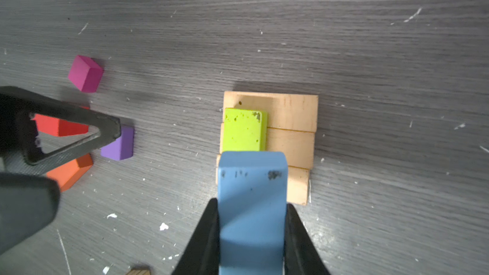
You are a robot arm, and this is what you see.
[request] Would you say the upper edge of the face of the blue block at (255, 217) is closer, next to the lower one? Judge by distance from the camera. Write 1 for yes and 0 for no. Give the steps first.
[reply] Normal (right, down, forward): [-0.14, 0.22, -0.97]
Result: 1
